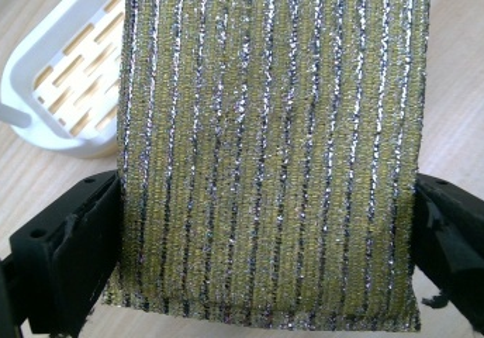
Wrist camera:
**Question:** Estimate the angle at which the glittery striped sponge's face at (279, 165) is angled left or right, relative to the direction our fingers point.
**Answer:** 4 degrees left

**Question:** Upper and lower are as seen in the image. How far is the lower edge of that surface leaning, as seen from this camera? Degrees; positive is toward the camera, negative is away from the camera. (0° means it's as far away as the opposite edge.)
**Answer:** 0

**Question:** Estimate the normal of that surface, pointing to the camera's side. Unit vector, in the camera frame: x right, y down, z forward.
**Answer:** (-0.03, 0.02, -1.00)

